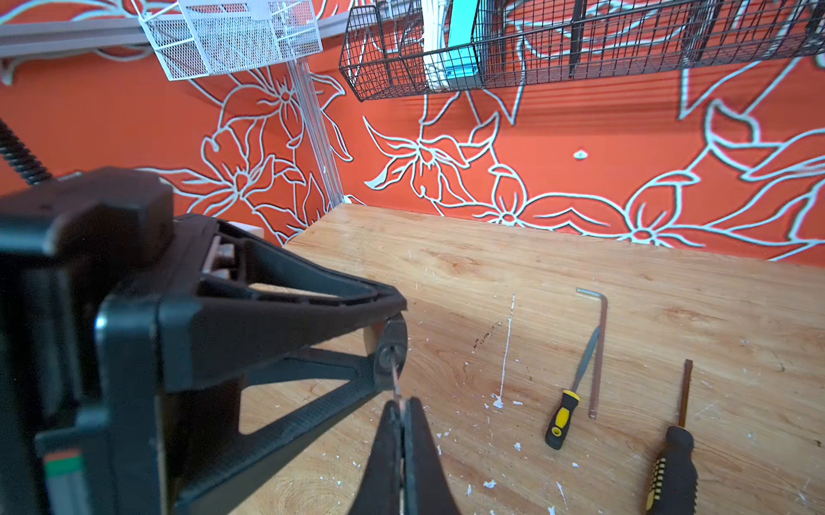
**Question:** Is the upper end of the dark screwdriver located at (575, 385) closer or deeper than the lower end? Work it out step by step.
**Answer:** Ends: upper (598, 326); lower (550, 447)
Axis, lower to upper (right, down, forward): x=0.64, y=-0.43, z=0.64
Result: Deeper

